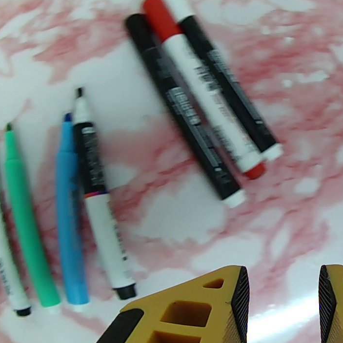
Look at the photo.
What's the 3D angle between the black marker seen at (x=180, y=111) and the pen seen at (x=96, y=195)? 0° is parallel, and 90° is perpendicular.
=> 17 deg
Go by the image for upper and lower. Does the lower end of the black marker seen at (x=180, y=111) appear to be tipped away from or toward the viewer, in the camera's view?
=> toward the viewer
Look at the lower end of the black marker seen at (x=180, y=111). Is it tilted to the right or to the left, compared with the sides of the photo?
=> to the right
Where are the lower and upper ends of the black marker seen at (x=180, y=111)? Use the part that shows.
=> (x=238, y=205) and (x=130, y=15)
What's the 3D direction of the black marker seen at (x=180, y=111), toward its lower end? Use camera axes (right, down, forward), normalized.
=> [0.51, 0.86, -0.09]
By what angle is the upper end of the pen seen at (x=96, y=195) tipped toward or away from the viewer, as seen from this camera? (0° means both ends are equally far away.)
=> 6 deg away from the viewer
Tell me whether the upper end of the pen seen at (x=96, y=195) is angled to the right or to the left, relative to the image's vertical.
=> to the left
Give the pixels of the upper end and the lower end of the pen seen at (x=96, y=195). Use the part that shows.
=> (x=79, y=88) and (x=128, y=298)
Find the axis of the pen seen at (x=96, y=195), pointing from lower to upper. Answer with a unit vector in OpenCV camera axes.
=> [-0.23, -0.96, 0.12]
